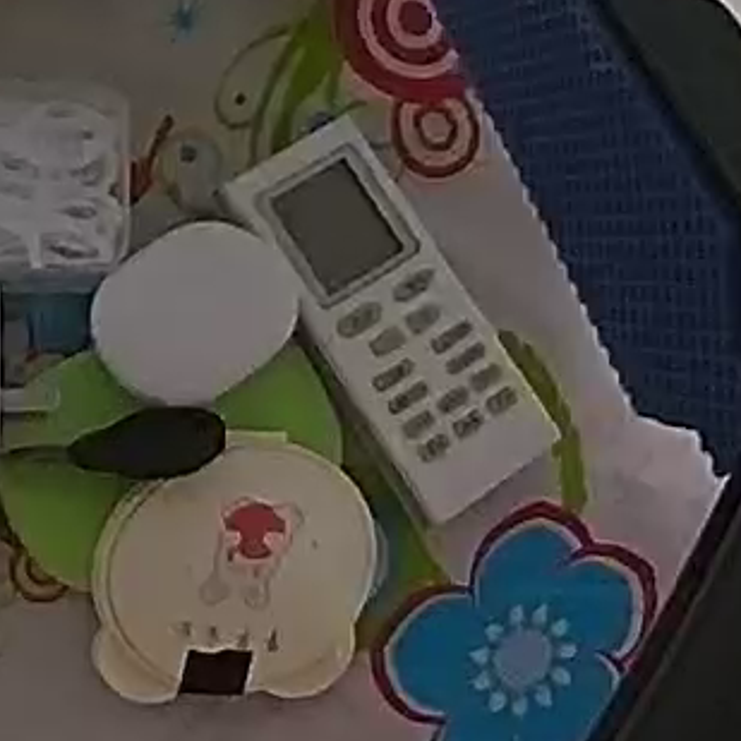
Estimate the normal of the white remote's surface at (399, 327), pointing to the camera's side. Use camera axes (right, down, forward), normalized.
x=0.33, y=-0.17, z=-0.93

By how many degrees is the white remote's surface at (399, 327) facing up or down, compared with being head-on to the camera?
12° up

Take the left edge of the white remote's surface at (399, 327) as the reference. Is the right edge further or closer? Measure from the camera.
Further

